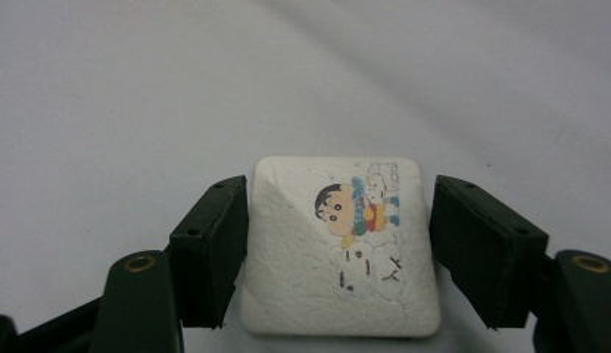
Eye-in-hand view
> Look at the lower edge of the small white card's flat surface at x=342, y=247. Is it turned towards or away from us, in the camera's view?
towards us
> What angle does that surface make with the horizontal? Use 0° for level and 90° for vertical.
1°
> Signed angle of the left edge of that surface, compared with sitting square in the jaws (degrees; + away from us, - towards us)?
2
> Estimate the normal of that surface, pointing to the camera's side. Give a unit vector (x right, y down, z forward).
(-0.05, -0.42, -0.91)
